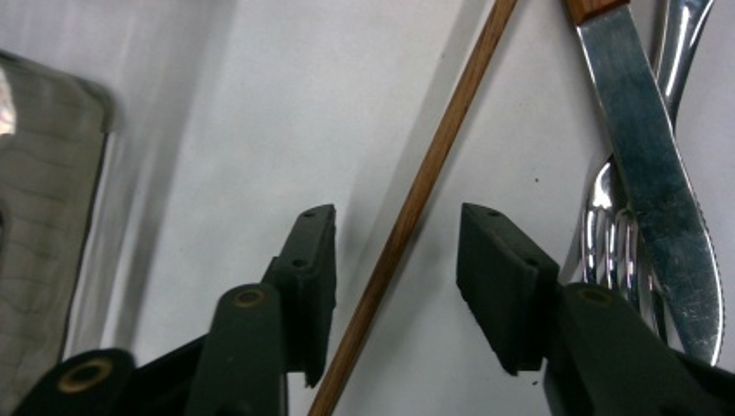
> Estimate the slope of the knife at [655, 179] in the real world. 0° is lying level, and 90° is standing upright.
1 degree
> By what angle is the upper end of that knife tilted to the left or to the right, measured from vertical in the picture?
to the left by 18 degrees
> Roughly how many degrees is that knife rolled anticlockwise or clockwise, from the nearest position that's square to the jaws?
anticlockwise by 19 degrees
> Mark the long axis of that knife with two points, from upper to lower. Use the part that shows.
[602, 14] and [716, 363]
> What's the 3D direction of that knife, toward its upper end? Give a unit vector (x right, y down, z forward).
(-0.32, -0.95, -0.02)
